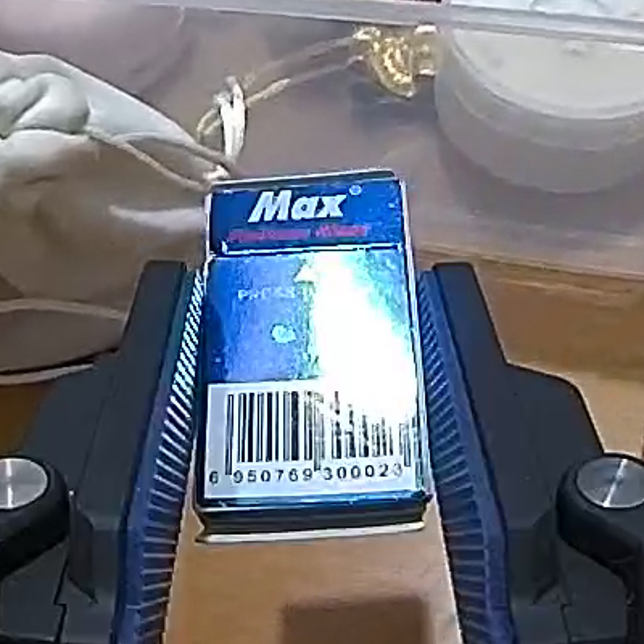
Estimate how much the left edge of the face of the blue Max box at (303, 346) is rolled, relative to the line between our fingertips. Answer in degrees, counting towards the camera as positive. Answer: -3
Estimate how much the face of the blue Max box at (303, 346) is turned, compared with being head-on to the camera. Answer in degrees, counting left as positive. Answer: 3
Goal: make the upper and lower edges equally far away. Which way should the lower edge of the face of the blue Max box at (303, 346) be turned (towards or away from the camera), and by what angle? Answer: Turn it away from the camera by 30 degrees.
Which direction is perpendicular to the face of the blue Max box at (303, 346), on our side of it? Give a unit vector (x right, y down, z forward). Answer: (-0.03, -0.51, -0.86)
